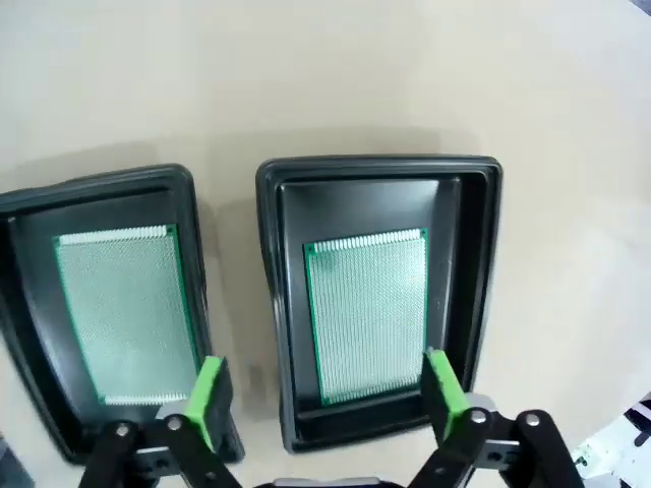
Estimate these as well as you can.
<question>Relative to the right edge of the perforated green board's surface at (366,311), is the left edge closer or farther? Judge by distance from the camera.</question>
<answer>closer</answer>
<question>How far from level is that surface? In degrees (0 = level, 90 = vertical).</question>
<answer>1 deg</answer>
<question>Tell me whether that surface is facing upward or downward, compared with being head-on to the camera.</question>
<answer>downward</answer>
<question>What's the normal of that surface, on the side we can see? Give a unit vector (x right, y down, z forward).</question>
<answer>[0.22, 0.25, -0.94]</answer>
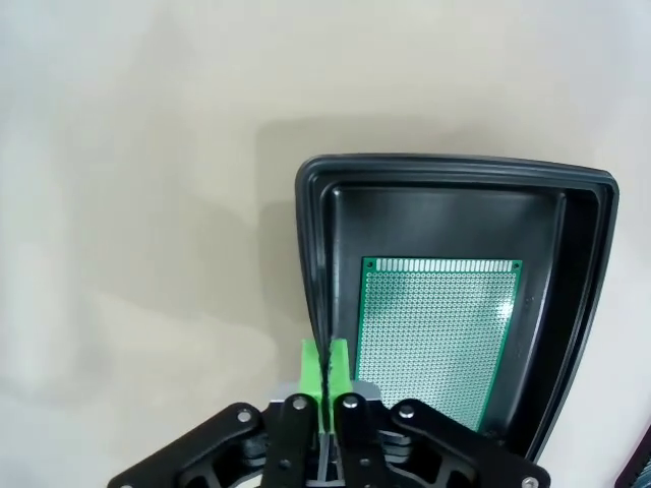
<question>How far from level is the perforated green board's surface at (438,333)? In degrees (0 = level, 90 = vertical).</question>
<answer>1 deg</answer>
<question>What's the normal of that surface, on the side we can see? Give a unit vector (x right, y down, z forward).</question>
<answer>[0.00, 0.27, -0.96]</answer>
